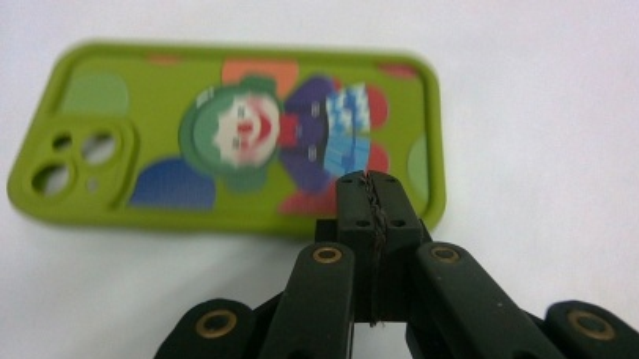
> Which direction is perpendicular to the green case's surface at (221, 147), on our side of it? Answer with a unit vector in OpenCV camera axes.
(-0.03, -0.34, -0.94)
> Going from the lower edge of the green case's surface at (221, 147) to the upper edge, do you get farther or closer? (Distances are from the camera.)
farther
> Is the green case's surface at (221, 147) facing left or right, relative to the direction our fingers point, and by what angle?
1 degree right
